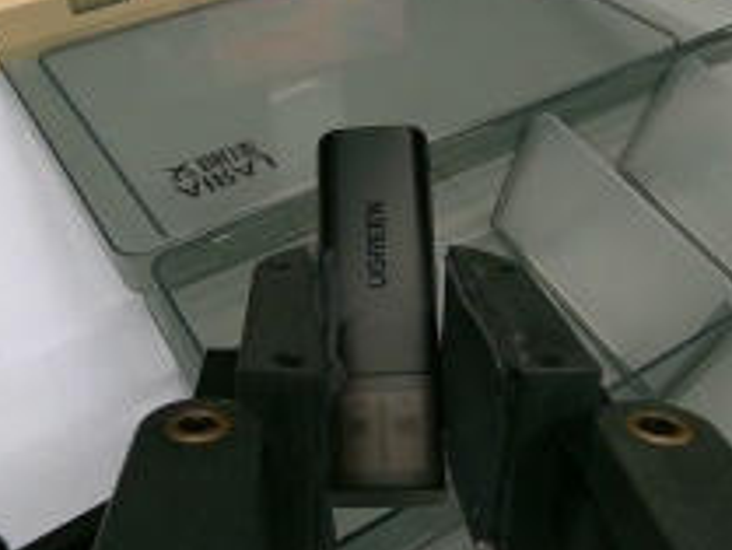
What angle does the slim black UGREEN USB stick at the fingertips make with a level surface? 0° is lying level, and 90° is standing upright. 16°.
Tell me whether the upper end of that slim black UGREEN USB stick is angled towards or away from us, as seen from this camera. Away.
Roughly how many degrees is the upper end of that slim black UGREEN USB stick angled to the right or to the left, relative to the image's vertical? 1° left.
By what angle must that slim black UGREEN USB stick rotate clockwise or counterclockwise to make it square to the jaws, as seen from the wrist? 0°.
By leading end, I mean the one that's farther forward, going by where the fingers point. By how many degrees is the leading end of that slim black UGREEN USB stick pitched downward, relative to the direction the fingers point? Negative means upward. -54
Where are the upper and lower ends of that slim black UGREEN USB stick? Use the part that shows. column 378, row 129 and column 387, row 505
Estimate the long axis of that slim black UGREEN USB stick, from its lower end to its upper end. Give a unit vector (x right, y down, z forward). (-0.02, -0.93, 0.36)
